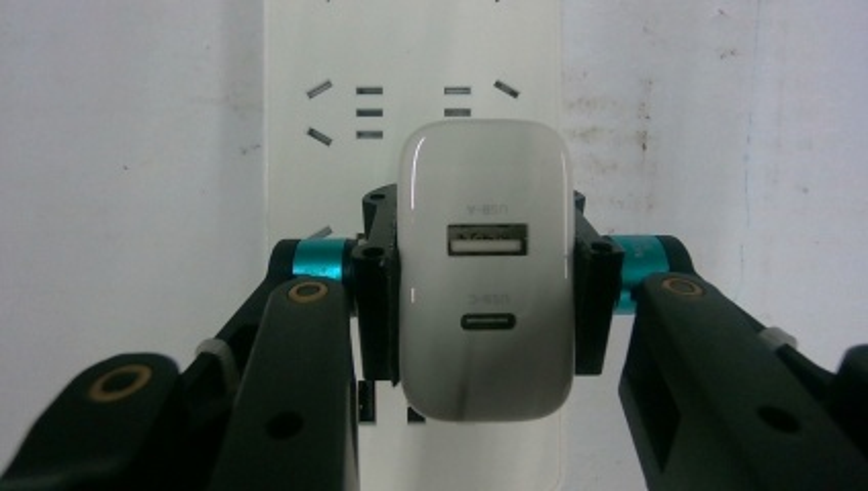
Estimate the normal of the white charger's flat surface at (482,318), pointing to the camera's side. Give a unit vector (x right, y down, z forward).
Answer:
[0.00, 0.06, -1.00]
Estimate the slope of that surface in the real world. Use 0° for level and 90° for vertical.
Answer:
4°
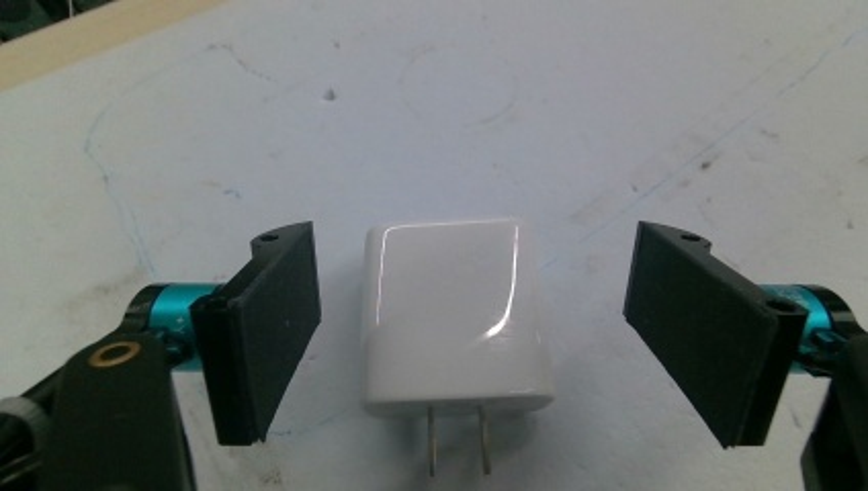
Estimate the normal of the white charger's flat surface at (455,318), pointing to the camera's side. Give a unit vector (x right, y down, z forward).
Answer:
[-0.03, -0.49, -0.87]
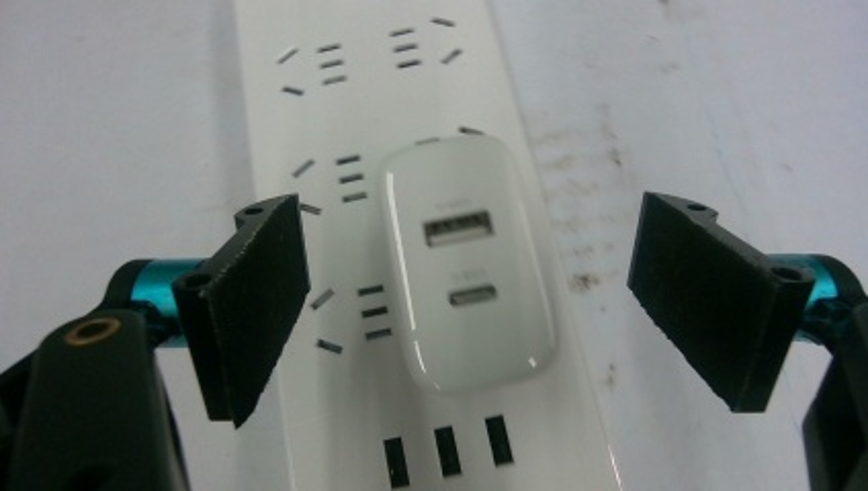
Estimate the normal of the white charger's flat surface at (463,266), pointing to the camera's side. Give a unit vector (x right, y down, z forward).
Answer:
[-0.04, -0.24, -0.97]
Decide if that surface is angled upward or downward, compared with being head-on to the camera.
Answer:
Upward
